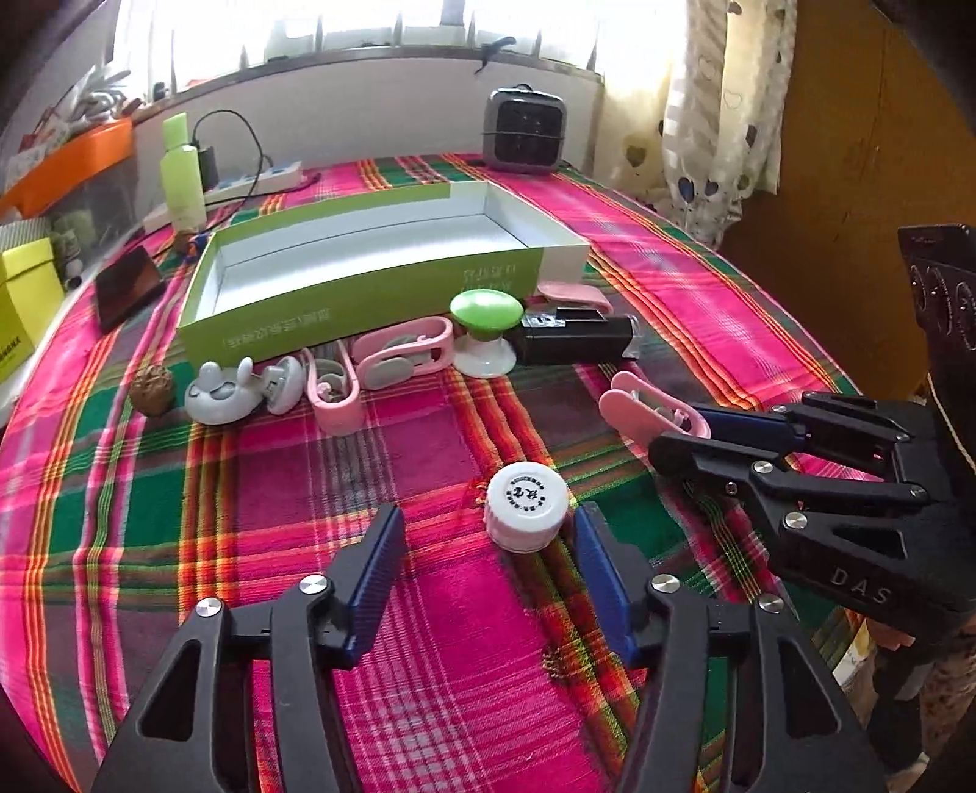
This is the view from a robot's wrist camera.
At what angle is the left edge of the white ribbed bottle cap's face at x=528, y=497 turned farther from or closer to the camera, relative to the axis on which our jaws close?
farther by 1 deg
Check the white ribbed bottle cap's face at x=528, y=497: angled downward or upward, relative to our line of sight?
up
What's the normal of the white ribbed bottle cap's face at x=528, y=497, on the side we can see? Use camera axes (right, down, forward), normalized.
x=-0.01, y=-0.69, z=-0.73
